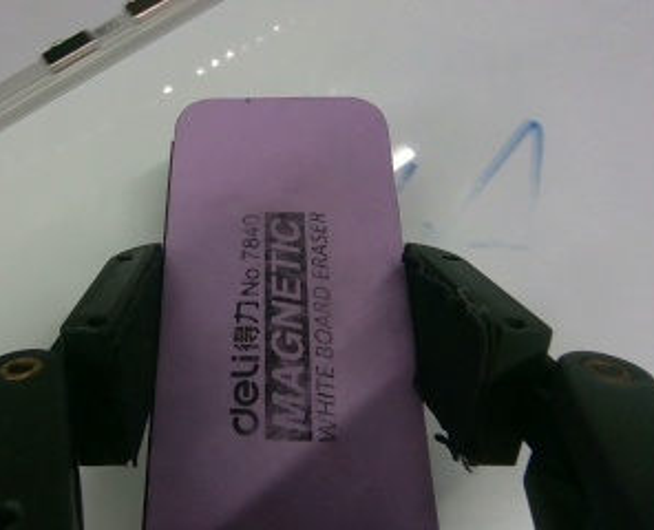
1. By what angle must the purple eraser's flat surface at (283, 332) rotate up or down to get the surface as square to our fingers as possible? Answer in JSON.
{"turn": "down", "degrees": 40}
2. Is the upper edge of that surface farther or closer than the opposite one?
farther
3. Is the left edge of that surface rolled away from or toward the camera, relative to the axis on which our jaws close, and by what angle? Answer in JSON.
{"direction": "away", "degrees": 1}
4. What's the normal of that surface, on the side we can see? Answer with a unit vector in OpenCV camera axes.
[0.15, -0.38, -0.91]
